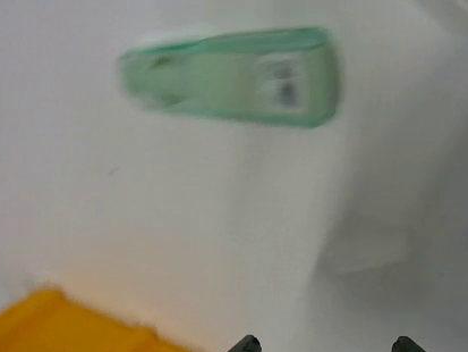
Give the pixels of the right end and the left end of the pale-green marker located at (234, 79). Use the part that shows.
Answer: (339, 80) and (120, 78)
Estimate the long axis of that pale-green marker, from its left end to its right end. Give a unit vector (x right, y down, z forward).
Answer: x=0.76, y=0.09, z=-0.65
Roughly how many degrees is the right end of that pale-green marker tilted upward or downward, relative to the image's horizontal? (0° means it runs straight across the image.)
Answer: 0°.
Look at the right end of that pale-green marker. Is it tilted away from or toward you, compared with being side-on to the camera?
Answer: Toward me.
